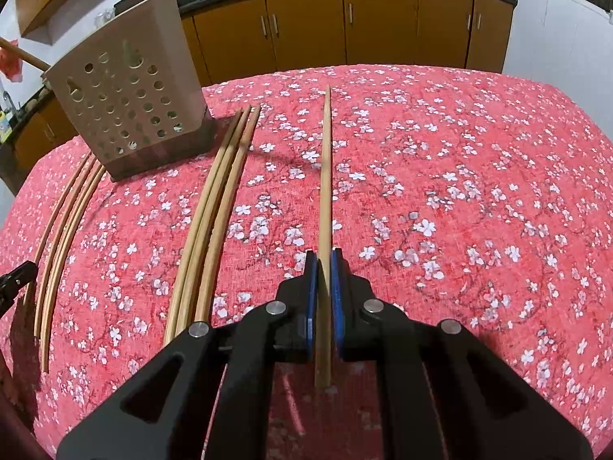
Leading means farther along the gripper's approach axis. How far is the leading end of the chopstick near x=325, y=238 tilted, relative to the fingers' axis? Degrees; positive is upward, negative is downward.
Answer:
33
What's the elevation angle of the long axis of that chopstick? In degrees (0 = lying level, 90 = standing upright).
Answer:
2°
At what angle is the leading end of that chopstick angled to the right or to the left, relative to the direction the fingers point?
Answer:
1° right
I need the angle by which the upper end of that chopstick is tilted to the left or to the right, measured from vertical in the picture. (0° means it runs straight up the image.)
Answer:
1° right
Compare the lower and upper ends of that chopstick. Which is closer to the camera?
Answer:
Lower
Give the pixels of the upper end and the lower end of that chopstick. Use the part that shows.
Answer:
x=327, y=85 and x=323, y=388
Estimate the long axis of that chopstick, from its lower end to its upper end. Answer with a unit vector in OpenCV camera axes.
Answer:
[0.06, -0.82, 0.56]
